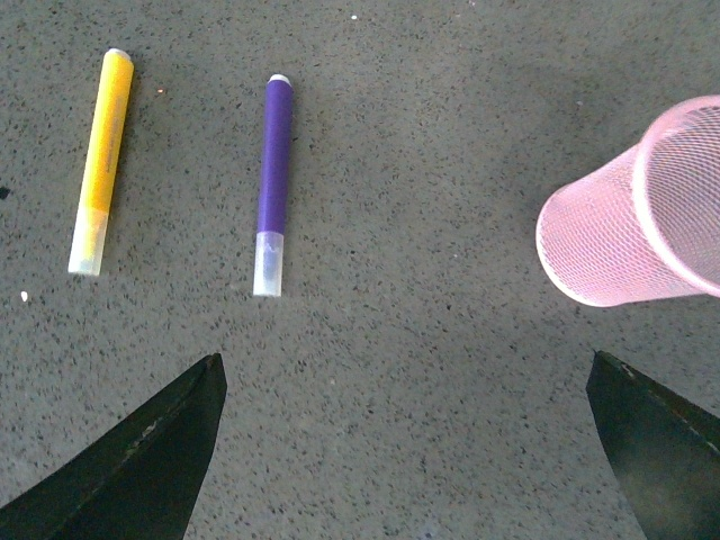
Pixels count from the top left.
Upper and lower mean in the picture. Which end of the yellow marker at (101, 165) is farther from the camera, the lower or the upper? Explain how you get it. Ends: upper (120, 50); lower (83, 274)
Axis, lower to upper (right, down, forward): (0.07, -0.98, 0.16)
Result: The upper end.
